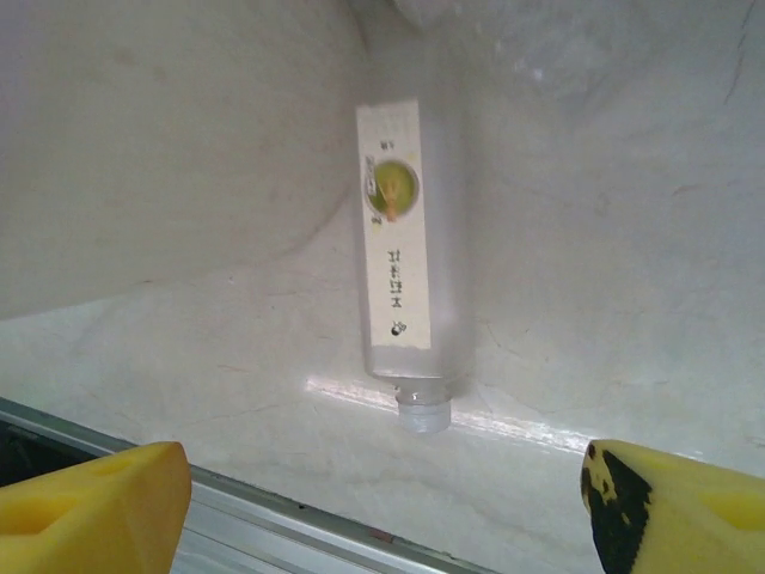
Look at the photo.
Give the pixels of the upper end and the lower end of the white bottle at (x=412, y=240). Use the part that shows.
(x=409, y=34) and (x=414, y=432)
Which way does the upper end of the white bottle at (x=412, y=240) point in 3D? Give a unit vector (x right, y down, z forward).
x=-0.01, y=-1.00, z=-0.07
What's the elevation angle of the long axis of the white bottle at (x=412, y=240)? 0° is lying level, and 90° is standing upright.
2°.
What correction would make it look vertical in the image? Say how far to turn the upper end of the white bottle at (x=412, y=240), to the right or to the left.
Turn it 1° right.
